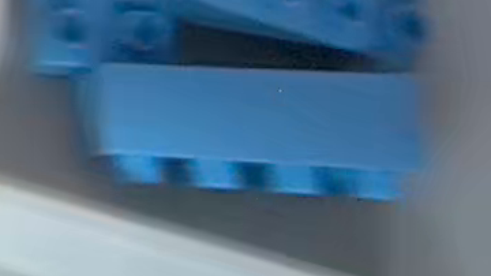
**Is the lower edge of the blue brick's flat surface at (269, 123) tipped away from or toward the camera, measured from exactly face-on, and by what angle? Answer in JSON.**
{"direction": "toward", "degrees": 5}

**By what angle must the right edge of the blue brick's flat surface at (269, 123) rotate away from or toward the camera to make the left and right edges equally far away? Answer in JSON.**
{"turn": "toward", "degrees": 23}

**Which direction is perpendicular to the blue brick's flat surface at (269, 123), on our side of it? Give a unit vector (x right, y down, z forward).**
x=0.38, y=-0.06, z=-0.92

